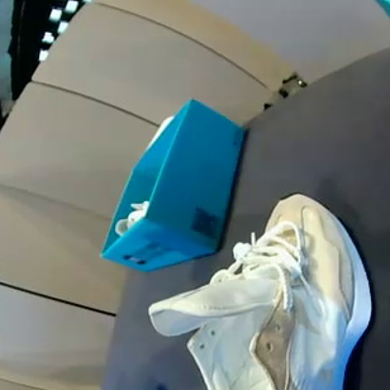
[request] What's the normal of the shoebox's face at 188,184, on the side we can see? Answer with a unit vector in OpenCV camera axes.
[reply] [0.50, -0.33, -0.80]
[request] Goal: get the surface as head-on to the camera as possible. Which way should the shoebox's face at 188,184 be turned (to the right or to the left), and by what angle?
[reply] Turn it left by 31°
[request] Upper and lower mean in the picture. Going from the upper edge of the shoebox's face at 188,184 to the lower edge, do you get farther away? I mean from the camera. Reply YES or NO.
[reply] NO
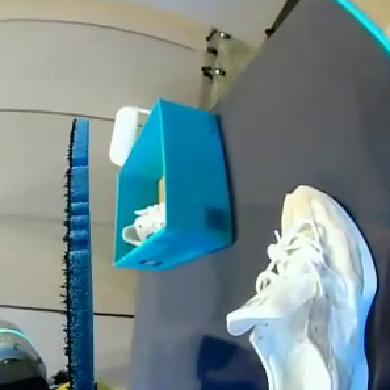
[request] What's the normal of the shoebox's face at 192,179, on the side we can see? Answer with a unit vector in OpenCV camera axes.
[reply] [0.49, -0.39, -0.78]
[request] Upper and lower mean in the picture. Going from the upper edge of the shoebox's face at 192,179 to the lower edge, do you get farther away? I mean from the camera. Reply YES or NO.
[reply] NO
